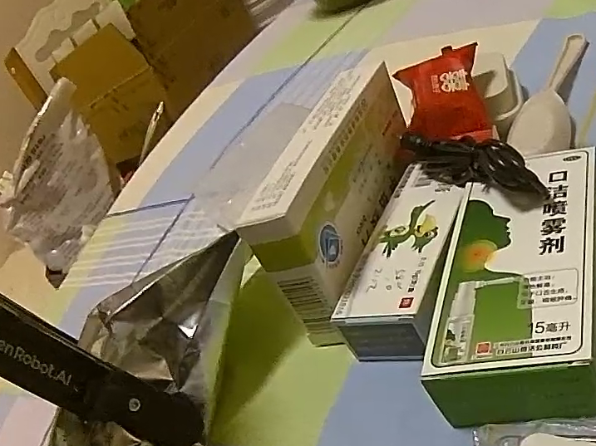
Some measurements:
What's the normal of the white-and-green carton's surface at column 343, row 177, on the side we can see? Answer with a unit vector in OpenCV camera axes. x=0.81, y=-0.15, z=-0.57
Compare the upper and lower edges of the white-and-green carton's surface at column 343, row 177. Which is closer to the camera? Lower.
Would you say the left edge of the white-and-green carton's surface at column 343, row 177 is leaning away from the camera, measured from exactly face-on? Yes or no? No.
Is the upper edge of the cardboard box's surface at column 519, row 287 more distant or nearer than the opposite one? More distant.
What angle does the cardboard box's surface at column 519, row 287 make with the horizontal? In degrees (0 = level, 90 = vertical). 2 degrees.
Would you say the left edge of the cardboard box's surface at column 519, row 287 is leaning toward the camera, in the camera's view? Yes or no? No.
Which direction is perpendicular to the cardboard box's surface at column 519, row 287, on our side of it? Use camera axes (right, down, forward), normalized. x=-0.48, y=-0.73, z=-0.48
